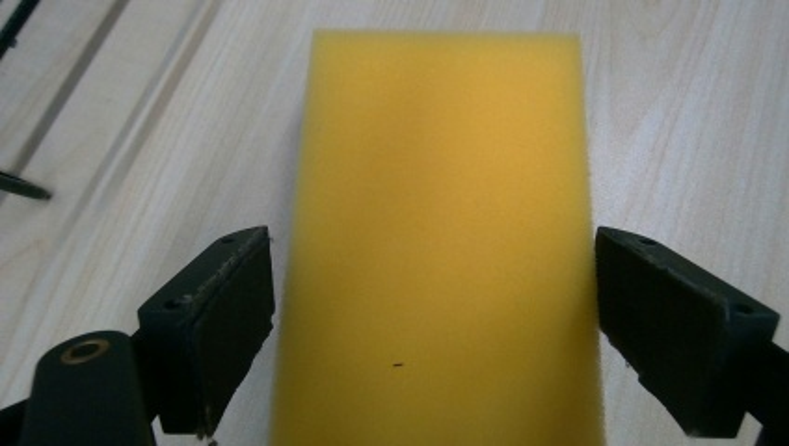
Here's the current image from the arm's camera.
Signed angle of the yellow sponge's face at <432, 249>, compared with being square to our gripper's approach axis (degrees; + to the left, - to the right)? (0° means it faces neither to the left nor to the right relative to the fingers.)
2
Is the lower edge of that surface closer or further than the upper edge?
closer
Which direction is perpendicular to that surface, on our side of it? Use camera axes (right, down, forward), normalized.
[-0.03, -0.23, -0.97]
